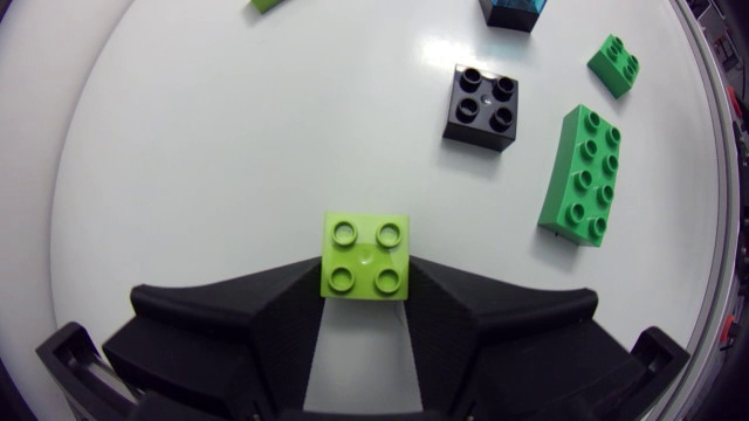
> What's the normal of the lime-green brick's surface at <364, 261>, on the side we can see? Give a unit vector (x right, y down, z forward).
[0.03, -0.27, -0.96]
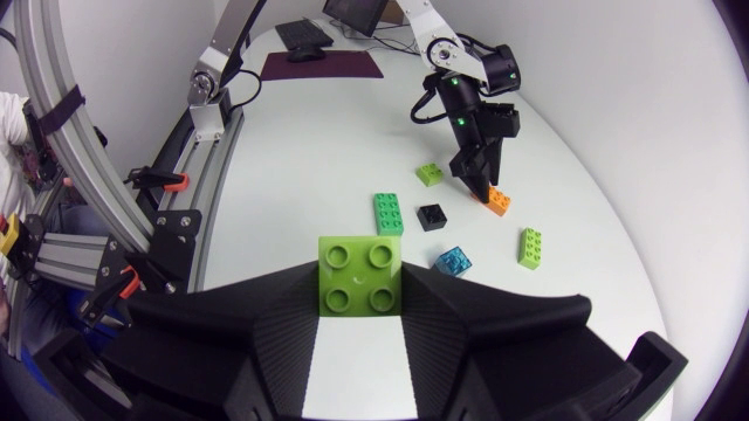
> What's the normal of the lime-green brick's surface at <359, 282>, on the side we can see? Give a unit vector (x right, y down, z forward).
[0.05, -0.13, -0.99]
